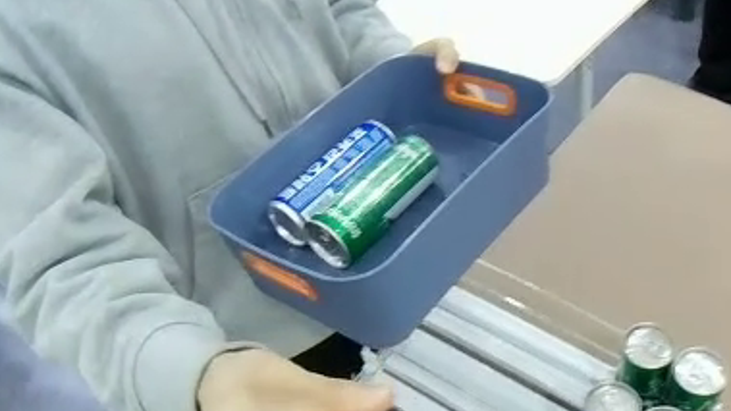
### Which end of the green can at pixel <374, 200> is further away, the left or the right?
the right end

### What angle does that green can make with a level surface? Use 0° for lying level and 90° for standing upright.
5°

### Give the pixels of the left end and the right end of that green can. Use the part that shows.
<317, 254> and <433, 147>

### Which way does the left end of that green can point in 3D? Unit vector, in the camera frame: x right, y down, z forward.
(-0.63, 0.58, -0.51)

